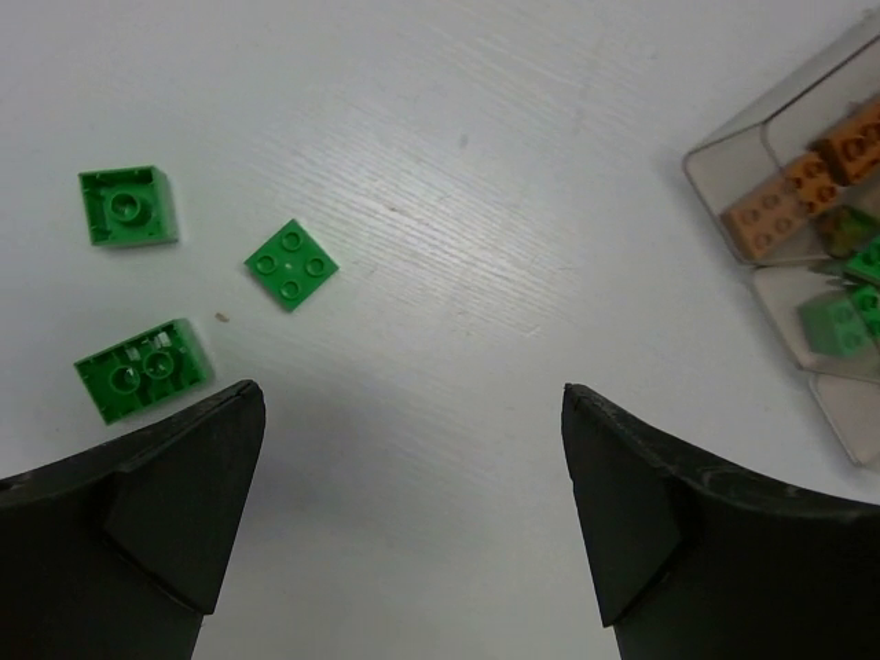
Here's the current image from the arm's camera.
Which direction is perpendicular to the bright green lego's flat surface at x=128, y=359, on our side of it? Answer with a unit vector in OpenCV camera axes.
[0.27, 0.01, -0.96]

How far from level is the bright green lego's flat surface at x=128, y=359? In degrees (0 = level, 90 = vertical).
6 degrees.

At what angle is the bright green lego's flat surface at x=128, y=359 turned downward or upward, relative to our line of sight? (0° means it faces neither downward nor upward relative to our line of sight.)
3 degrees down.

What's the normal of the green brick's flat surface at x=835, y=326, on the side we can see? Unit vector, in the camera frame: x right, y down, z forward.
[-0.81, 0.57, -0.11]

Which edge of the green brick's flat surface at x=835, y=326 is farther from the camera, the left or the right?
Left.

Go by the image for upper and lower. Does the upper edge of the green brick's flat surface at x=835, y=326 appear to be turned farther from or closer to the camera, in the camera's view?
Closer.

